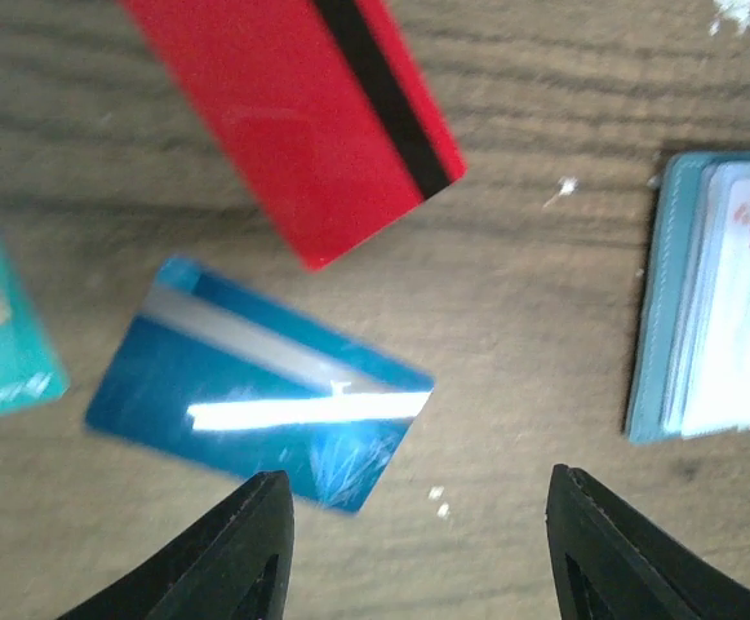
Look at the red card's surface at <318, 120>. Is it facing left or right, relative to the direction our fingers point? Right.
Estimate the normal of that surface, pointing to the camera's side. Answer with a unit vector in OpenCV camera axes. x=0.21, y=0.27, z=-0.94
